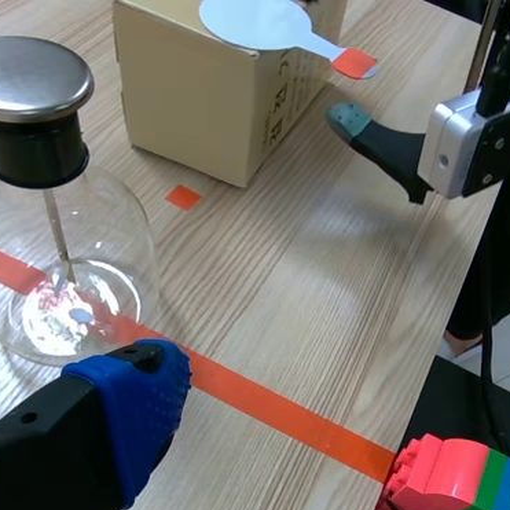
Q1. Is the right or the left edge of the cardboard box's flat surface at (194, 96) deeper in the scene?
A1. The left edge

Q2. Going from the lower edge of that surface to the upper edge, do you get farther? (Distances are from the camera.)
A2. No

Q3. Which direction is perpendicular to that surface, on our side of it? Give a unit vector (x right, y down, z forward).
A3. (-0.42, 0.65, -0.63)

